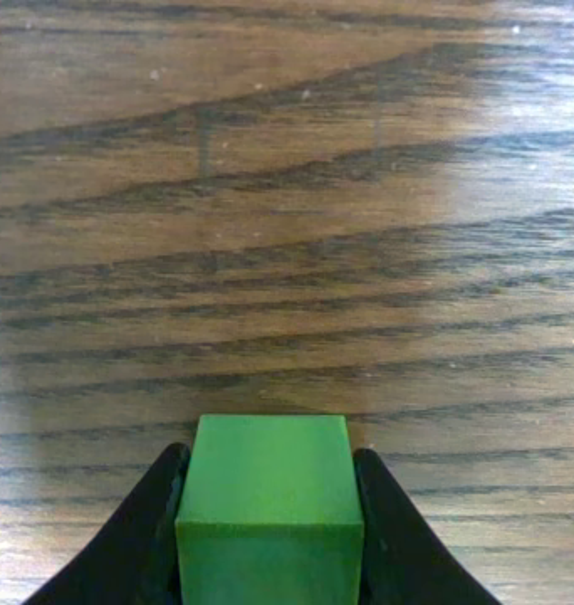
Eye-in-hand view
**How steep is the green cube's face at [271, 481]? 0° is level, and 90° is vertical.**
86 deg

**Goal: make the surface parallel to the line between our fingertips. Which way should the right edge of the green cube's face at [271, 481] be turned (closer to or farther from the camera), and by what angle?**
turn it farther from the camera by 1 deg

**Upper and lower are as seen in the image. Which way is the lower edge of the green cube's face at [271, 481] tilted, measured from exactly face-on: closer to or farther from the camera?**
closer to the camera

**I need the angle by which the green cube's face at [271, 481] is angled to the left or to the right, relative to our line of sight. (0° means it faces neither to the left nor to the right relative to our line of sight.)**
to the right by 1 deg

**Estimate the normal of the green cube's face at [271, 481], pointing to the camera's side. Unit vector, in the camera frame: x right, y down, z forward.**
[0.02, -0.91, -0.41]

